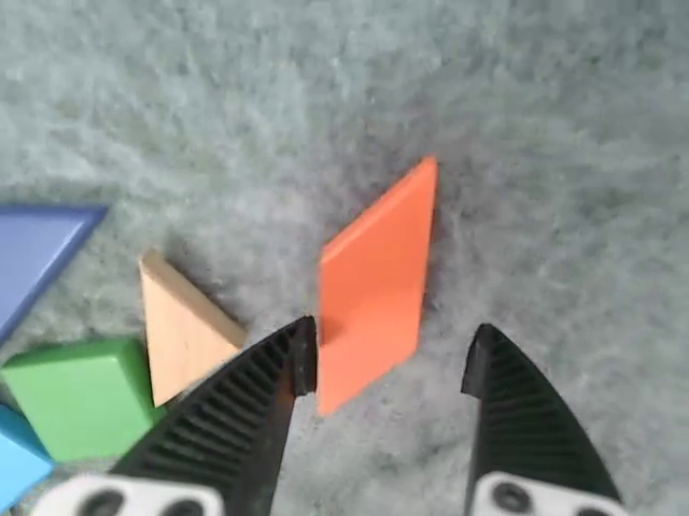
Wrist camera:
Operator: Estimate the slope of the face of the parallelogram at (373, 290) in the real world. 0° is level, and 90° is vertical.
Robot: 4°
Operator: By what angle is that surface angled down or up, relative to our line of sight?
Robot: 30° down
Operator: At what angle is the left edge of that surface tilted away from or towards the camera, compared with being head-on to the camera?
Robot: 6° towards the camera
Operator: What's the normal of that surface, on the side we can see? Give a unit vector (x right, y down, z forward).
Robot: (0.05, 0.44, -0.90)
